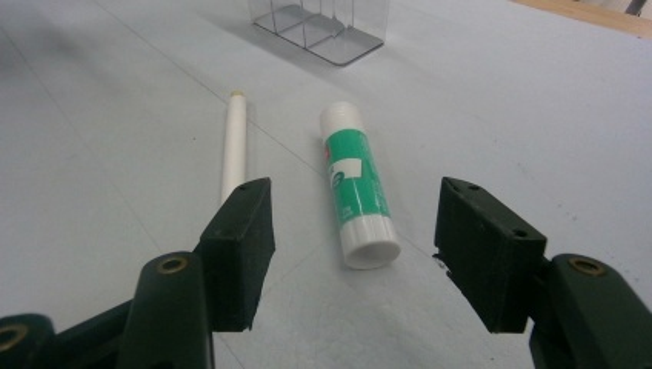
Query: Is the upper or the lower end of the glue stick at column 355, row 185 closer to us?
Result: lower
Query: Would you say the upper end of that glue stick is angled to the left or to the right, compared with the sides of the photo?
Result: left
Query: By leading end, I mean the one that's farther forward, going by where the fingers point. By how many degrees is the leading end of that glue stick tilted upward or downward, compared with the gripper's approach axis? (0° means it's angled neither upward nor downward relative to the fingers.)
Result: 34 deg up
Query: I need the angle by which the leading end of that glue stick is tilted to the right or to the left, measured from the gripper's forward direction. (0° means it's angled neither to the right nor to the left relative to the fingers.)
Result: 8 deg left
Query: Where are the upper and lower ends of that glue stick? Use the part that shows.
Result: column 336, row 103 and column 374, row 268
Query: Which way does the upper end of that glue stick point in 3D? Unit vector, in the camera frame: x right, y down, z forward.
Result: x=-0.12, y=-0.77, z=0.63
